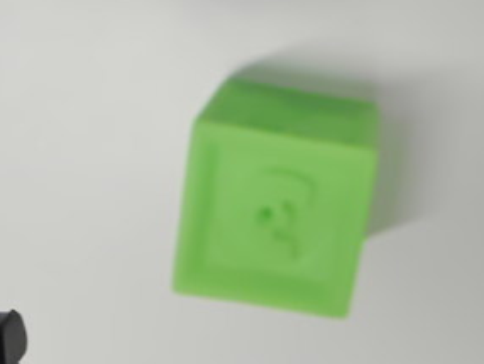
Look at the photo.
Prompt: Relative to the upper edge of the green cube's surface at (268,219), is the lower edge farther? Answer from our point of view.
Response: yes

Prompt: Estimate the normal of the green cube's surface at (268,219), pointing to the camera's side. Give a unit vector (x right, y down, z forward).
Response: (-0.16, 0.33, -0.93)

